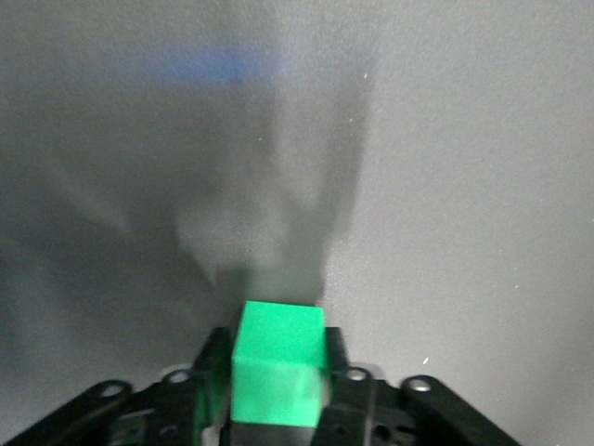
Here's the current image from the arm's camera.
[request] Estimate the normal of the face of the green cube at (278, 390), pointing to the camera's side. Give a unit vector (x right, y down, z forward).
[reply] [-0.02, 0.34, -0.94]
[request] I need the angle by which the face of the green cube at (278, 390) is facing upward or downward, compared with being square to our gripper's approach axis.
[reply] Downward by 16 deg
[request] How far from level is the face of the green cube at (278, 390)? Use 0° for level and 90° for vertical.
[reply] 11 deg
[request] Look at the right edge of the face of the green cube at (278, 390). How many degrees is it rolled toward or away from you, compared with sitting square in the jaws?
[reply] Toward me by 1 deg
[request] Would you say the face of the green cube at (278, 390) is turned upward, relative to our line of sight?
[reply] No
